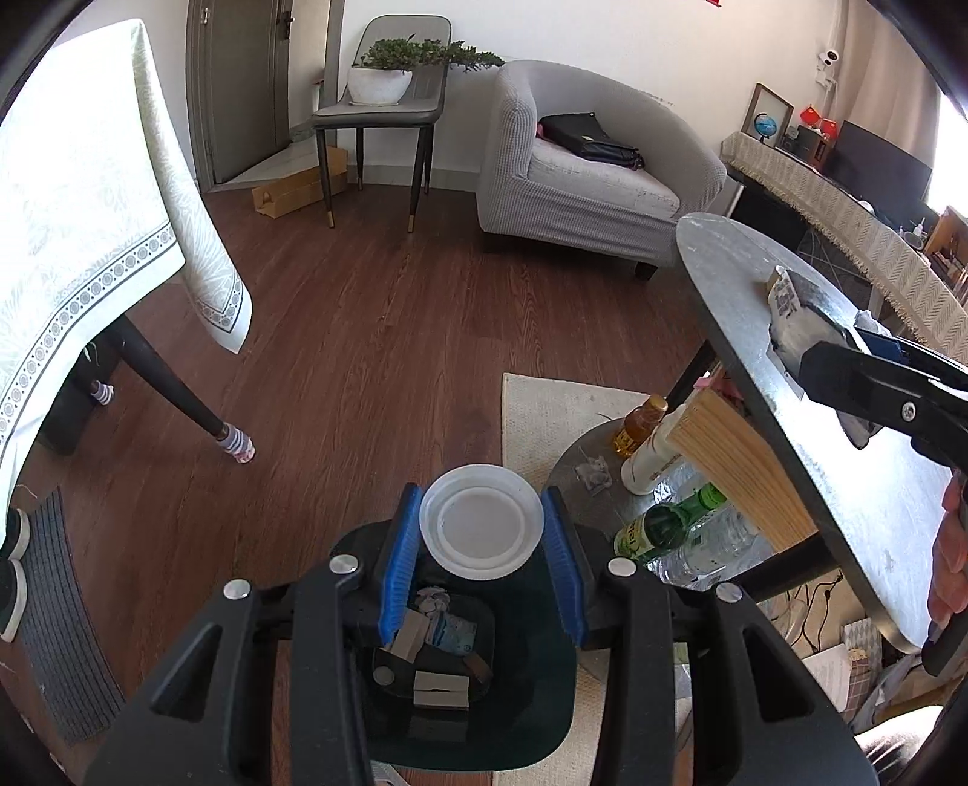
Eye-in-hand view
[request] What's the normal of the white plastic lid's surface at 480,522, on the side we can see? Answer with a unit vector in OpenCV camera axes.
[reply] (0.15, -0.49, -0.86)
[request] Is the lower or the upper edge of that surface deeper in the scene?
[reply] upper
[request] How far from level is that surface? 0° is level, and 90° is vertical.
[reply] 9 deg
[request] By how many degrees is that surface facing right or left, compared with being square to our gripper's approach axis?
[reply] right by 10 deg
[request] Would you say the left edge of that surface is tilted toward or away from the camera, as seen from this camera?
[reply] toward
